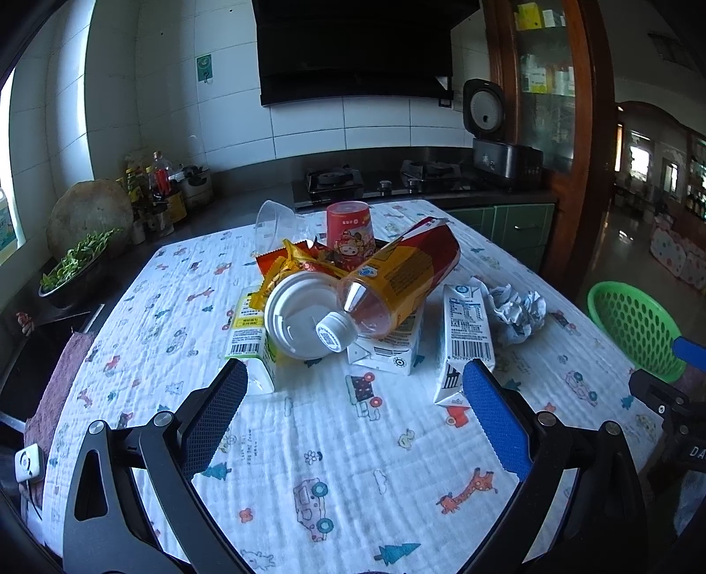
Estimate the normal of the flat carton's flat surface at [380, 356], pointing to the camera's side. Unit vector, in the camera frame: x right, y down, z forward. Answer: [-0.34, 0.53, -0.78]
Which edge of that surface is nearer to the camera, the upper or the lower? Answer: the upper edge
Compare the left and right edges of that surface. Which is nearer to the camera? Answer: the right edge
